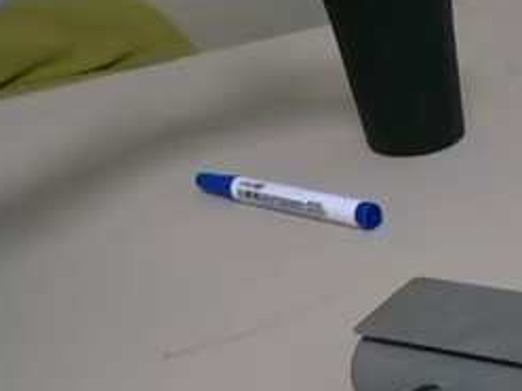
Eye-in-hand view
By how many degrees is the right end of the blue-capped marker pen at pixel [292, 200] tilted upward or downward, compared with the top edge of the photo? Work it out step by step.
Ends: right [382, 219]; left [196, 179]
Result: down by 12 degrees
